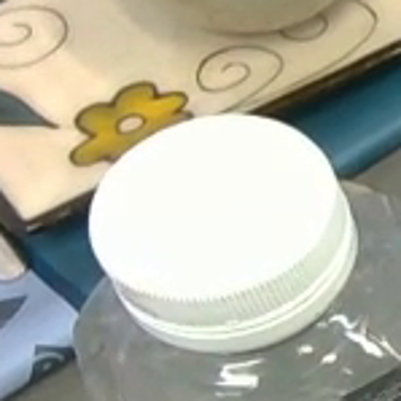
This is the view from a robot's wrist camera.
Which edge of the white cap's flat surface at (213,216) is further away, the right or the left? the left edge
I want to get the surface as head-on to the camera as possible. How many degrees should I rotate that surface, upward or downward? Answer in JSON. {"turn": "down", "degrees": 34}
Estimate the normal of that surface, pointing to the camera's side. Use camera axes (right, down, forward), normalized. [-0.25, -0.56, -0.79]
